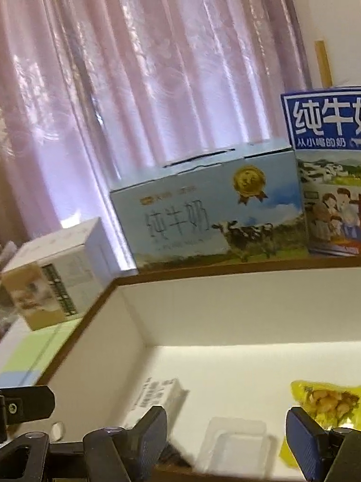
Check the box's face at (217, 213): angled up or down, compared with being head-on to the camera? Down.
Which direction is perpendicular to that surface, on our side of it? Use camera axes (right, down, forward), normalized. x=-0.07, y=0.40, z=-0.92
